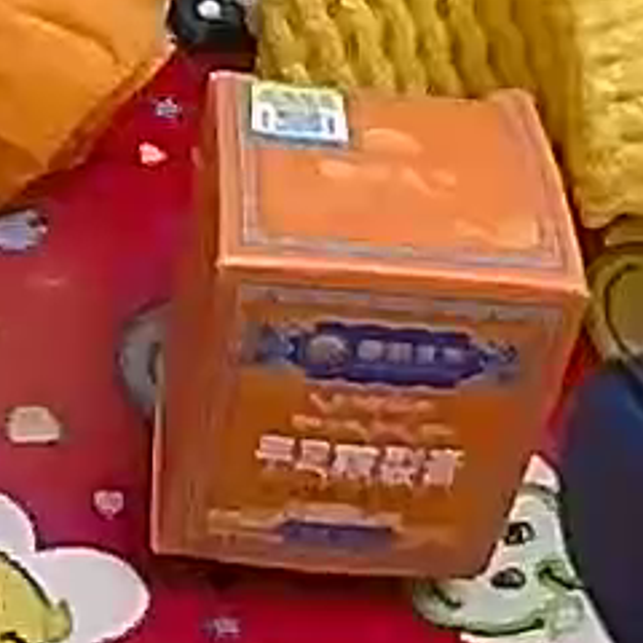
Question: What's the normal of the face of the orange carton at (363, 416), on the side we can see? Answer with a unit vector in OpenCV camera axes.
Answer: (0.08, 0.58, -0.81)

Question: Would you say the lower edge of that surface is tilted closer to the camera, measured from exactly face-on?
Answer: No.

